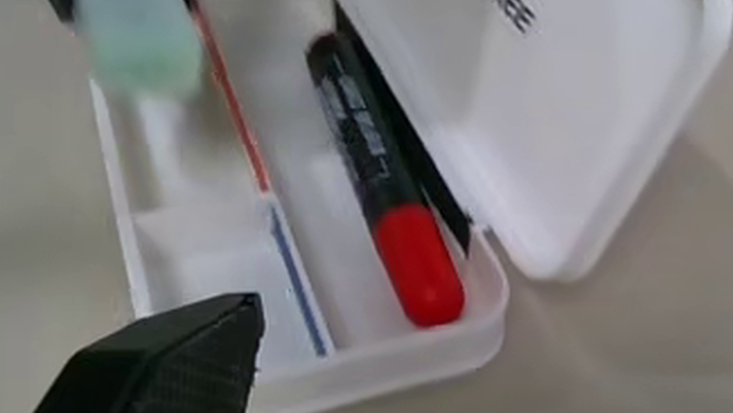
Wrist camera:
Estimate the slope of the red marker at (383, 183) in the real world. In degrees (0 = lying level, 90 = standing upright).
5 degrees
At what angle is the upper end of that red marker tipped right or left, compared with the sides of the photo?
Left by 24 degrees
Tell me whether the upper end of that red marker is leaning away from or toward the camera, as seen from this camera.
Away from the camera
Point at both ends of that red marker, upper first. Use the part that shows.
(319, 37) and (444, 324)
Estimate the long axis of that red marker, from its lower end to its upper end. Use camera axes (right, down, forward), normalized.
[-0.27, -0.68, 0.68]
